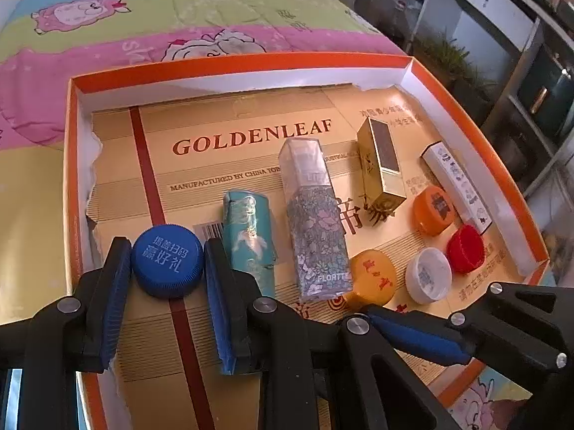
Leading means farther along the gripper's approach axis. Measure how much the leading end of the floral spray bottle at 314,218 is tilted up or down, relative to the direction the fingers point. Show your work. Ends: upper 295,136; lower 326,300
Axis, lower to upper (right, down, forward): x=-0.15, y=-0.90, z=0.40
Fingers: x=-0.36, y=-0.41, z=0.84
Result: 40° up
